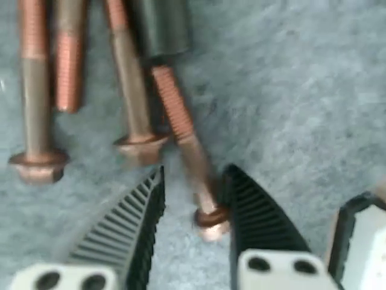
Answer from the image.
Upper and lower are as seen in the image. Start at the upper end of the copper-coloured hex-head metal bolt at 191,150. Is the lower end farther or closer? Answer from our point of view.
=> farther
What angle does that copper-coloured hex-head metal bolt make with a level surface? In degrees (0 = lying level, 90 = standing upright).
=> 2 degrees
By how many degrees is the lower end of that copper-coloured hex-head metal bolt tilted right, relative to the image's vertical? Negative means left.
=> 19
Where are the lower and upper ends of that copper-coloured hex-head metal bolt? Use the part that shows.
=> 221,237 and 161,64
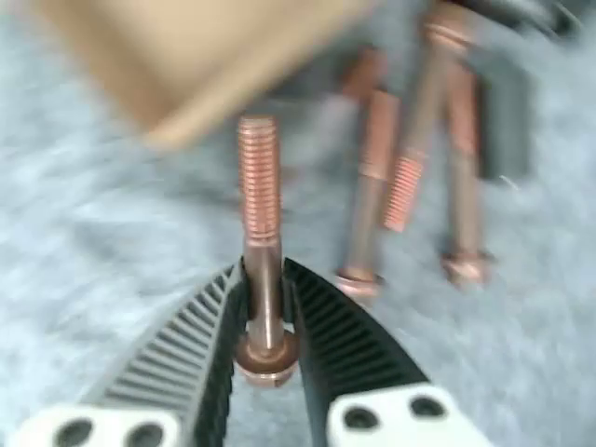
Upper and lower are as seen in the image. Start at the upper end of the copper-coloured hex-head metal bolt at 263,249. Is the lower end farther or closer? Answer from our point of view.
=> farther
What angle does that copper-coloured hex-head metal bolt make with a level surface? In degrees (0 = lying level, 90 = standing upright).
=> 1 degree
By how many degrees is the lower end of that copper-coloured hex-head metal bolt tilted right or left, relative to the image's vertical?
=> right by 3 degrees
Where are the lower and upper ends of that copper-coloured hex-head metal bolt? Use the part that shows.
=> 269,386 and 256,116
